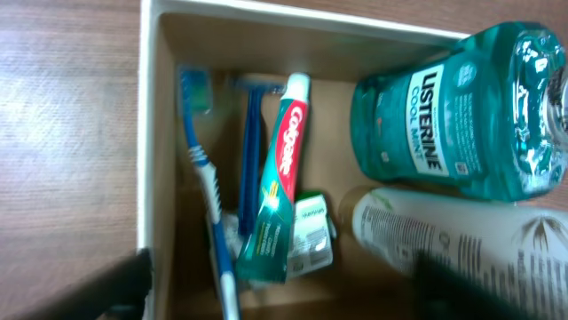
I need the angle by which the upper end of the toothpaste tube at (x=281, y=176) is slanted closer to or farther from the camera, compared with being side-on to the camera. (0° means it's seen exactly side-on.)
9° farther
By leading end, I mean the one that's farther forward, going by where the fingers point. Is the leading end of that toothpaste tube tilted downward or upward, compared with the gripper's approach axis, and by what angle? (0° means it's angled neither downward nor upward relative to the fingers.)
52° up
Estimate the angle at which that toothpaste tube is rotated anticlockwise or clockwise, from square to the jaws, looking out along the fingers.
12° clockwise
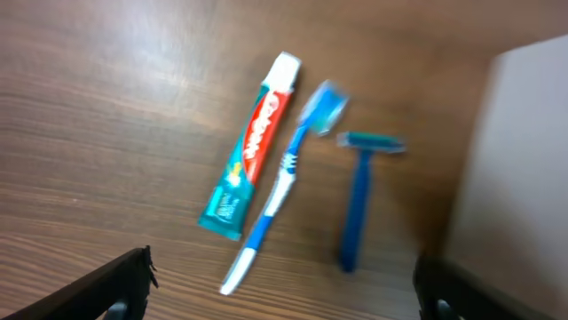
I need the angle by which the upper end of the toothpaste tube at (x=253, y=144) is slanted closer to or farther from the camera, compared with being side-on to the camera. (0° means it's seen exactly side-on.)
15° closer
